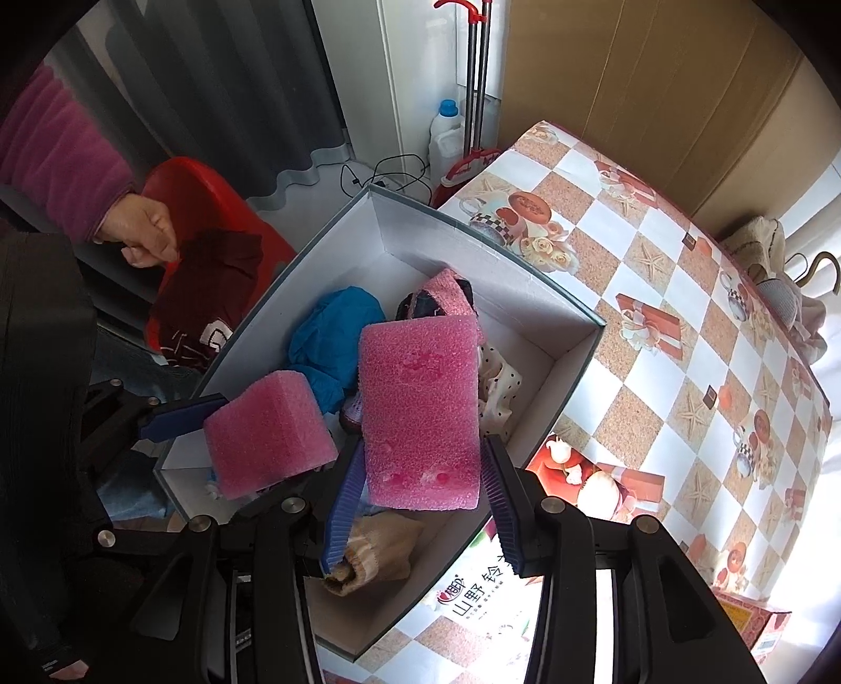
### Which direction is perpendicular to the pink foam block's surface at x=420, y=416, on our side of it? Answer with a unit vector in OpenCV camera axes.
(-0.21, -0.13, -0.97)

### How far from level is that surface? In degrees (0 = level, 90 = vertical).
13°

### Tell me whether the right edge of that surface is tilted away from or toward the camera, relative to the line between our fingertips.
toward

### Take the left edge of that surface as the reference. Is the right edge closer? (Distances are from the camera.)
yep

